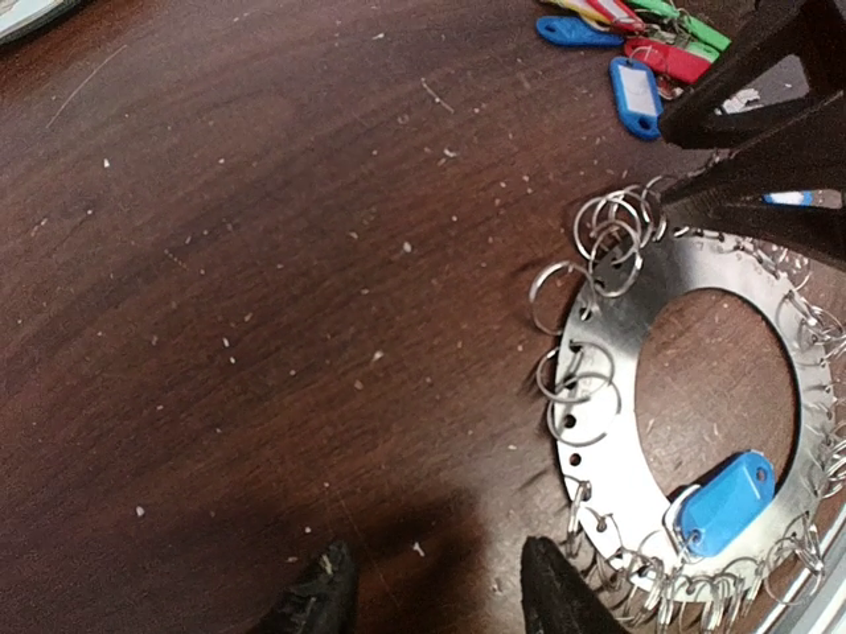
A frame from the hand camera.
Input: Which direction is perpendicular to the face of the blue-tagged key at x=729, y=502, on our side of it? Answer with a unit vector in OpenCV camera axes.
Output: x=0.06, y=-0.43, z=-0.90
